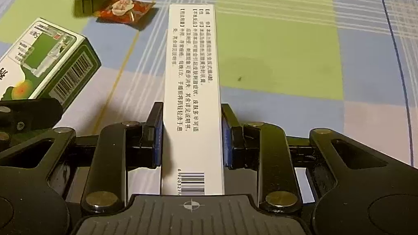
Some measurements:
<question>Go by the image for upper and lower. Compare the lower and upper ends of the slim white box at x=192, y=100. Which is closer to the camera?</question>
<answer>the lower end</answer>
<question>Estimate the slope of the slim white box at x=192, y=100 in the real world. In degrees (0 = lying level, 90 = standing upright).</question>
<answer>5°</answer>
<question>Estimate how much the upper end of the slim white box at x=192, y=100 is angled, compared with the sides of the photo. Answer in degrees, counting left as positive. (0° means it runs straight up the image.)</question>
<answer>1</answer>
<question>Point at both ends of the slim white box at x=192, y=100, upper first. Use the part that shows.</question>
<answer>x=191, y=4 and x=193, y=195</answer>
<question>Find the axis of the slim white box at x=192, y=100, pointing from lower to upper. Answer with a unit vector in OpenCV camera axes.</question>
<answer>[-0.03, -0.94, 0.35]</answer>
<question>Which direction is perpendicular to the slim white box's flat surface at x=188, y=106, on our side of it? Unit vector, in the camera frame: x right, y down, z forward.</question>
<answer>[0.03, -0.35, -0.94]</answer>
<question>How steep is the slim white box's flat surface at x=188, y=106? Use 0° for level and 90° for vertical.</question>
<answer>5°</answer>
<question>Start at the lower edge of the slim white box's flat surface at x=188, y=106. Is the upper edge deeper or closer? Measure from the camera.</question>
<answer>deeper</answer>
